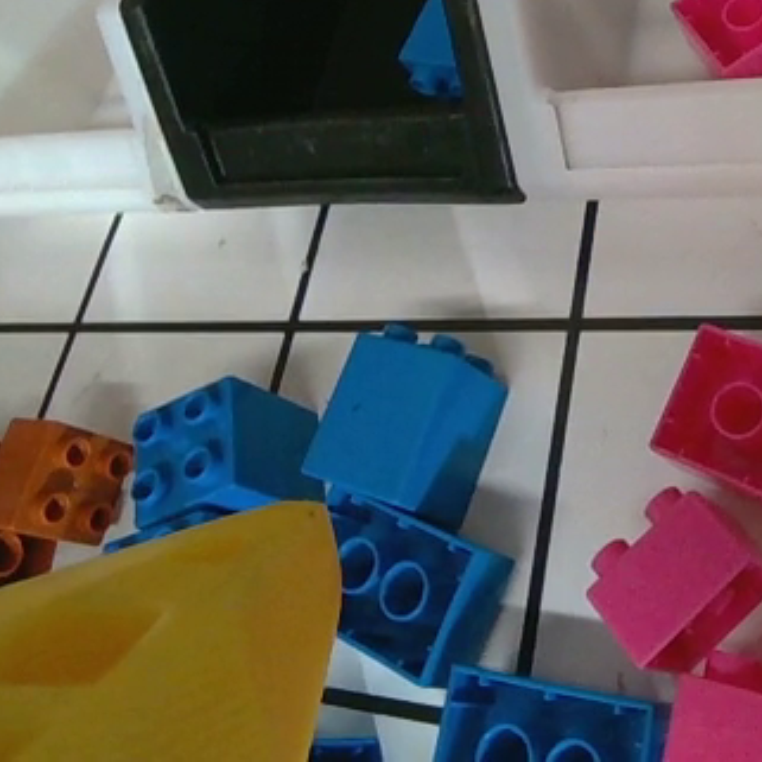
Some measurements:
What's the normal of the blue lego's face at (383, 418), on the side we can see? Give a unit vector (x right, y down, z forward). x=-0.55, y=-0.30, z=-0.78
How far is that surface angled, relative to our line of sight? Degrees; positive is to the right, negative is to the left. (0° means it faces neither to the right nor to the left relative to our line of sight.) -35
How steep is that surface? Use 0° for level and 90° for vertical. 0 degrees
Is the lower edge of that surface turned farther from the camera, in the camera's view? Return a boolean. false
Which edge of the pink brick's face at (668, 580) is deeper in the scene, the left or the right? the left edge
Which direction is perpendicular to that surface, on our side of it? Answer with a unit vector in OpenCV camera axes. x=-0.55, y=-0.31, z=-0.77
